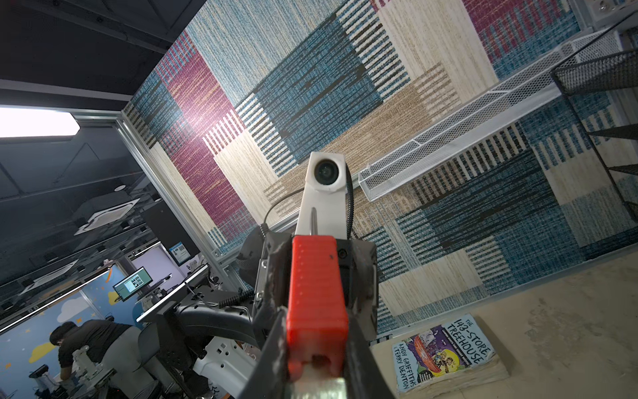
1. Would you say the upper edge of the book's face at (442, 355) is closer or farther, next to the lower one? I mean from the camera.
Farther
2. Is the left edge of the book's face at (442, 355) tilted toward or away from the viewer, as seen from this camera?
Away
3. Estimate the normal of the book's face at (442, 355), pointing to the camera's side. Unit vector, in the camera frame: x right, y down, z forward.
(-0.54, -0.84, -0.04)
